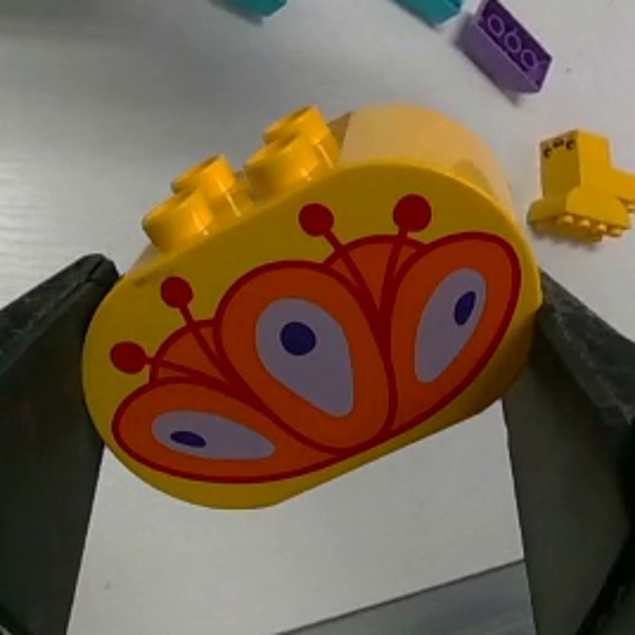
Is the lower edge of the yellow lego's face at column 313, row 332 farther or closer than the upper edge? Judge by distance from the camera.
farther
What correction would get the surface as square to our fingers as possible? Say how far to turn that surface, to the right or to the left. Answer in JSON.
{"turn": "left", "degrees": 4}
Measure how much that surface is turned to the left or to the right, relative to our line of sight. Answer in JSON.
{"direction": "right", "degrees": 2}
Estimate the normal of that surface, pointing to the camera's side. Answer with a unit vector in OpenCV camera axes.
x=0.03, y=0.57, z=-0.82
